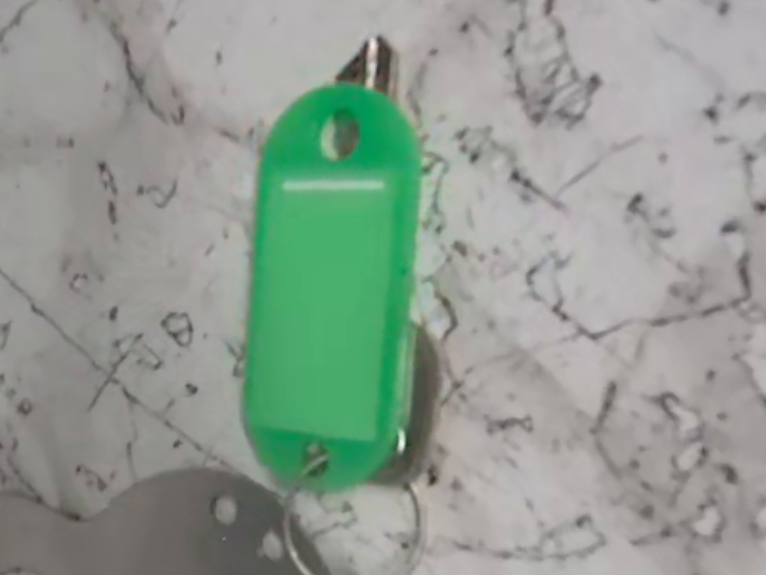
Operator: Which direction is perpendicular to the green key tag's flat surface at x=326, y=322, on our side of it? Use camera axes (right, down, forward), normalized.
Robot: (-0.30, -0.02, -0.95)
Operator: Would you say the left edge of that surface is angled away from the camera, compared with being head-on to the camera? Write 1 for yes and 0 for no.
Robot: 1
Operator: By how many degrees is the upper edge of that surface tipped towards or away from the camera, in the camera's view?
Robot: 0°
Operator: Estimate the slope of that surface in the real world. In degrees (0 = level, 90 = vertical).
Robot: 2°
